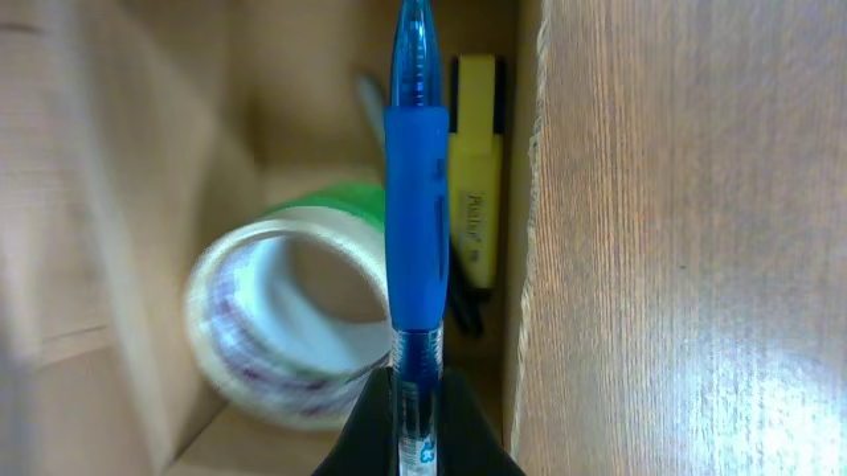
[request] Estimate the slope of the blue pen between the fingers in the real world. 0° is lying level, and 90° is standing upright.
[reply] 2°.
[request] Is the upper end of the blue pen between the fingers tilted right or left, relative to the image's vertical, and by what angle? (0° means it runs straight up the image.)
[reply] Right by 1°.
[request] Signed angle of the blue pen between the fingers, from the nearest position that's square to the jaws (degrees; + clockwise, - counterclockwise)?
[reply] 1
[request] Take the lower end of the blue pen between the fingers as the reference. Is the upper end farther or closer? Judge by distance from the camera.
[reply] Closer.
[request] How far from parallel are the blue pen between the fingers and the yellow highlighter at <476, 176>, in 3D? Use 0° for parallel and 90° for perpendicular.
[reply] 3°.
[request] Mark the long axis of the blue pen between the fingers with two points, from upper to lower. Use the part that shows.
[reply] <420, 0> and <413, 475>
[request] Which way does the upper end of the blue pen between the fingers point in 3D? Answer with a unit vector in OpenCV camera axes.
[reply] [0.02, -0.97, -0.25]
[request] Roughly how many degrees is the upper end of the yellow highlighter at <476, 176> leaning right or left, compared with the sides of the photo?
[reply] 0°.
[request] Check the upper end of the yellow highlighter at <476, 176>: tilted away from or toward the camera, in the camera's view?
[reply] Toward.
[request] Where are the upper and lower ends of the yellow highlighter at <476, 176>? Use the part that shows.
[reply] <476, 55> and <475, 290>
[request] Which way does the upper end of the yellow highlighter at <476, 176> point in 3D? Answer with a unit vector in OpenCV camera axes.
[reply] [-0.03, -0.96, -0.27]
